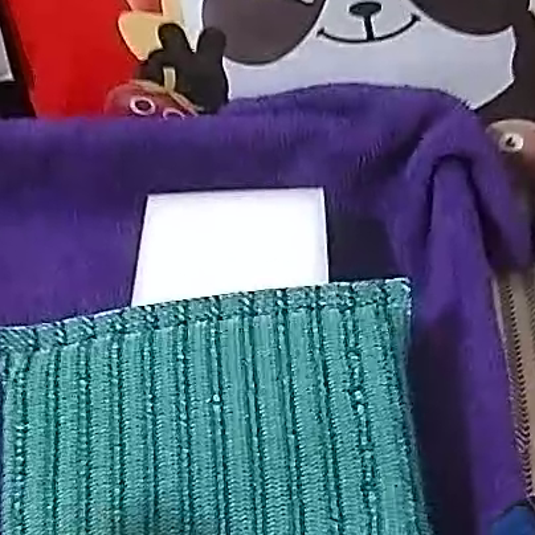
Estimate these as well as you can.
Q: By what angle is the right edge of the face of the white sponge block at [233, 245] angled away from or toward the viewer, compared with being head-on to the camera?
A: toward the viewer by 7 degrees
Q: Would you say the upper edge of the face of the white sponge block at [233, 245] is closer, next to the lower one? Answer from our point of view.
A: no
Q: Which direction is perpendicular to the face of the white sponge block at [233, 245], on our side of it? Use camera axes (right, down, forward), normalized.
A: x=-0.06, y=-0.66, z=-0.75
